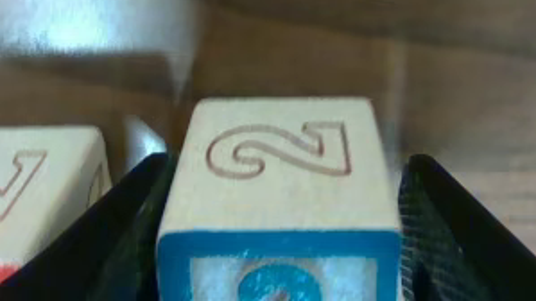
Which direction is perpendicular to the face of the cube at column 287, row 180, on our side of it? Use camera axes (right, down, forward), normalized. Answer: (-0.03, -0.79, -0.62)
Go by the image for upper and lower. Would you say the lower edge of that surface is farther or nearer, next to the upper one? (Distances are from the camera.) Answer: nearer
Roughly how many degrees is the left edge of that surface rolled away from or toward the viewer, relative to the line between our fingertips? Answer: 1° away
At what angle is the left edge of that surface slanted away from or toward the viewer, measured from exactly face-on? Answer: 1° away
